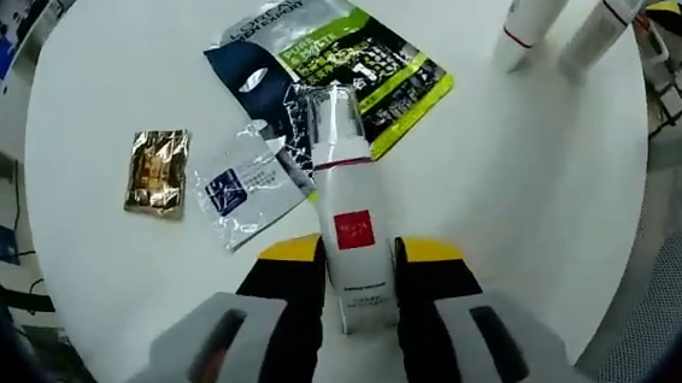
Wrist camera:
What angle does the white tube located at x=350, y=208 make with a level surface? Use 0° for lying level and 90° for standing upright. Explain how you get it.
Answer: Ends: upper x=328, y=85; lower x=374, y=329
Axis, lower to upper (right, down, forward): x=-0.17, y=-0.98, z=0.12
Up: x=-0.06, y=-0.15, z=-0.99
Result: 2°.
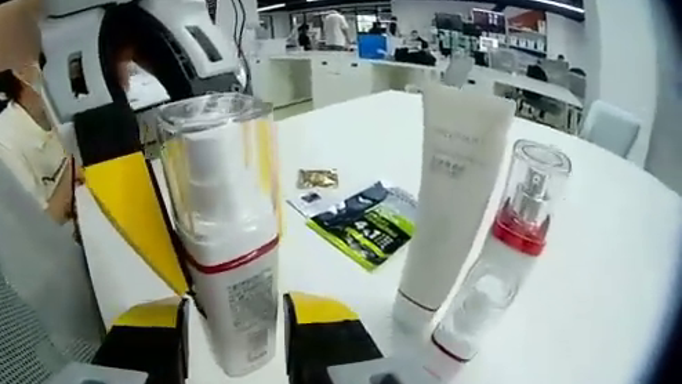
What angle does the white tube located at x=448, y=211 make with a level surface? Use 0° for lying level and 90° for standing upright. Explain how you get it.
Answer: Ends: upper x=462, y=87; lower x=410, y=330
Axis, lower to upper (right, down, forward): x=0.03, y=-0.91, z=-0.42
Up: x=0.04, y=-0.87, z=-0.49
Result: 85°.
